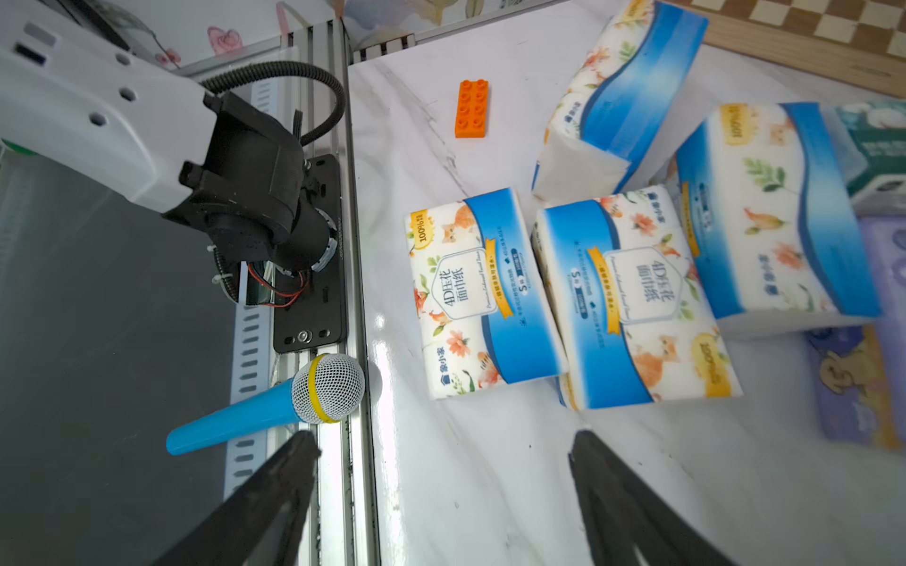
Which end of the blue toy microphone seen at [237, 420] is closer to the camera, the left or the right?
the right end
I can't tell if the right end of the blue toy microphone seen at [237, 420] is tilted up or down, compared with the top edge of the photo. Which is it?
up
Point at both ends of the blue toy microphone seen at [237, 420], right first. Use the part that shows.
[296, 398] and [166, 447]
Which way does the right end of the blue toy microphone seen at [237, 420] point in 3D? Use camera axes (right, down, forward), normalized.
(0.92, -0.36, -0.14)
